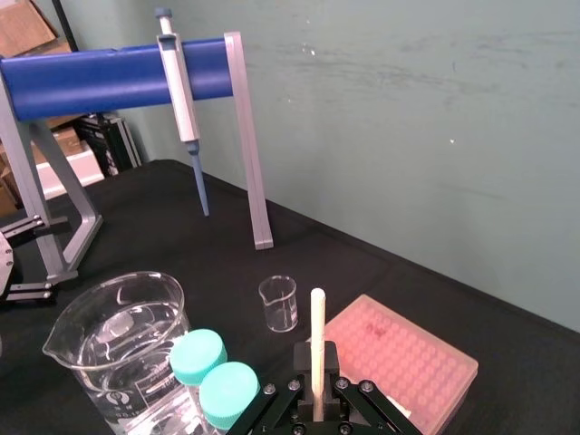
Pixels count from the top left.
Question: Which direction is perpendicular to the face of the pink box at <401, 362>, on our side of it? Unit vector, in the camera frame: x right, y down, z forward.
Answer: x=-0.07, y=-0.83, z=-0.55

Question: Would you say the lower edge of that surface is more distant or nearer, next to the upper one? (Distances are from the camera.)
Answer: nearer

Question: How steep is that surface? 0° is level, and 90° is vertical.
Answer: 2 deg

